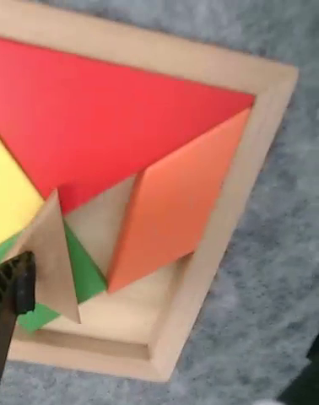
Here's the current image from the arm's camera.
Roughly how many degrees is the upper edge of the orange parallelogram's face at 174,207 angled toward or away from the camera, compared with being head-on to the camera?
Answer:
24 degrees toward the camera
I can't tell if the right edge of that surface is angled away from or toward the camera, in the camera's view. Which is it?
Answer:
away from the camera
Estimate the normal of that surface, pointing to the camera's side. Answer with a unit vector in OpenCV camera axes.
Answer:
[0.24, 0.38, -0.89]
